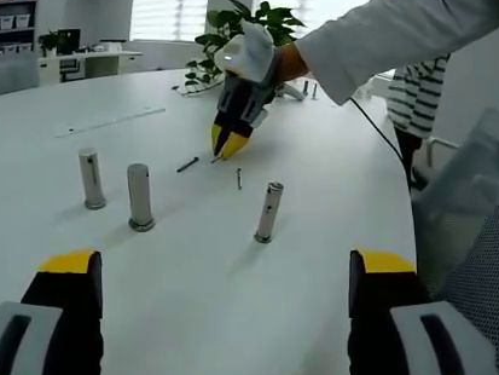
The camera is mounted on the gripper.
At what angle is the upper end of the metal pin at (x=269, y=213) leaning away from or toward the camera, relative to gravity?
0°.
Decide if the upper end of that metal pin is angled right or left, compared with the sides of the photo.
Right.
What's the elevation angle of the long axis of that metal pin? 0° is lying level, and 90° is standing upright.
89°.
